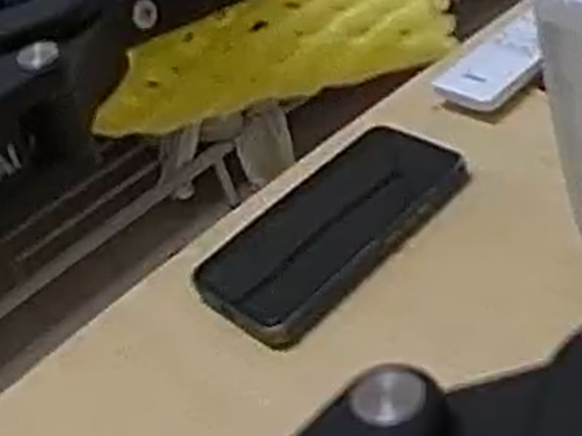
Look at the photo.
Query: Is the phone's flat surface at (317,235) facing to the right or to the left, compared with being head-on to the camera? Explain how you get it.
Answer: Normal (right, down, forward): [-0.30, -0.76, -0.58]
Result: to the left
